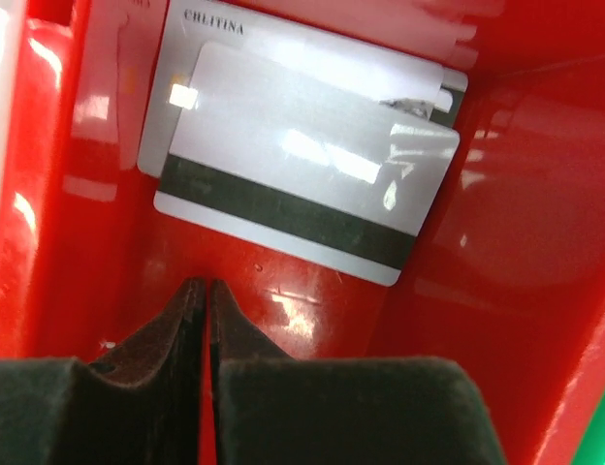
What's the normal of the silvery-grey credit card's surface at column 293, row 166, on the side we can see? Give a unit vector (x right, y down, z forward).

x=0.17, y=0.32, z=-0.93

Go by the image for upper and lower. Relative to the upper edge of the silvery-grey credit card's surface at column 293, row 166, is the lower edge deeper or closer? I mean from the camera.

Deeper.

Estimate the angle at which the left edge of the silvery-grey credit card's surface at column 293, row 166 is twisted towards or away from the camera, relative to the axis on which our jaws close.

0°.

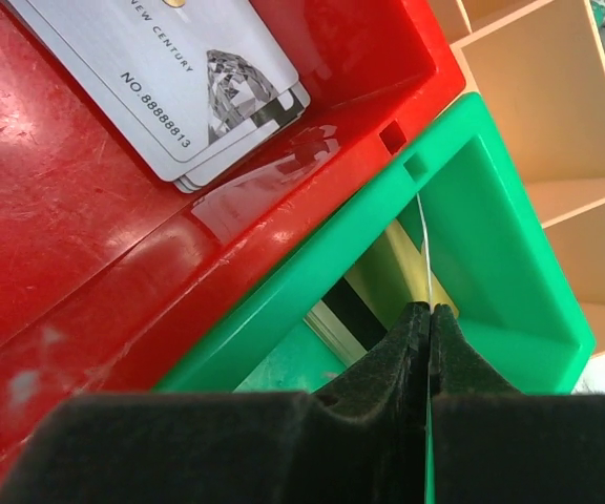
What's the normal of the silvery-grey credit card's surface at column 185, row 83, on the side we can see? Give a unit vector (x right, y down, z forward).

x=0.41, y=0.06, z=-0.91

